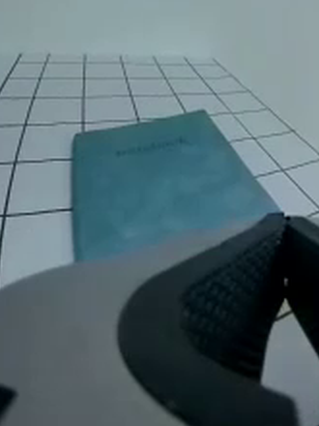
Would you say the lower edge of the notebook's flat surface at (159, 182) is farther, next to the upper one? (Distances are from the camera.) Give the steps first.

Normal (right, down, forward): [-0.15, -0.65, -0.75]
Result: no

